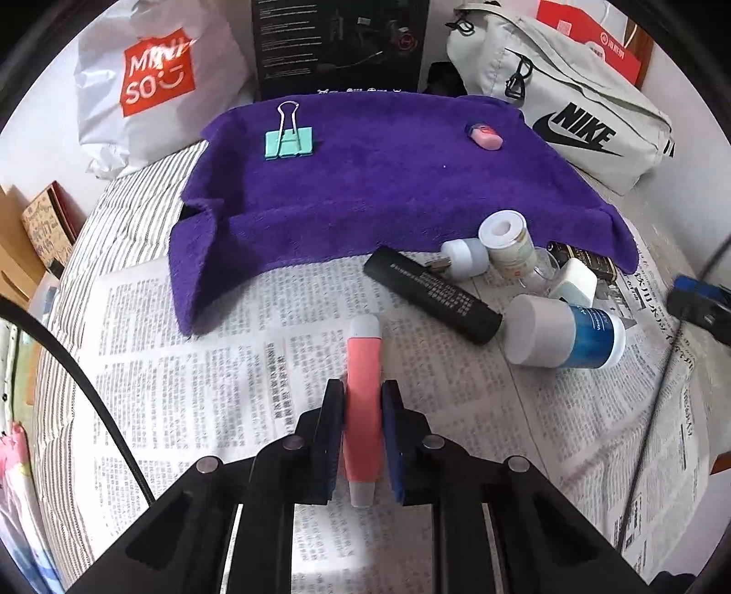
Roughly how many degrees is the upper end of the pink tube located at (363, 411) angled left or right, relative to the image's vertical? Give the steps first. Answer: Ends: upper (365, 314); lower (362, 507)
Result: 1 degree right.
